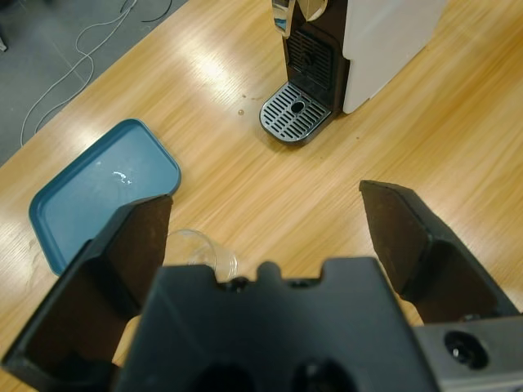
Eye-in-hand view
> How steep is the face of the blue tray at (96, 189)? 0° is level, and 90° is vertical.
1 degree.
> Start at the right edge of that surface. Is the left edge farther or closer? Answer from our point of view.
Farther.
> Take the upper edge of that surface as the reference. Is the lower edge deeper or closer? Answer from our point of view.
Closer.
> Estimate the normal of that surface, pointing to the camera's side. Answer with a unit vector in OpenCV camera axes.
x=-0.19, y=-0.32, z=-0.93
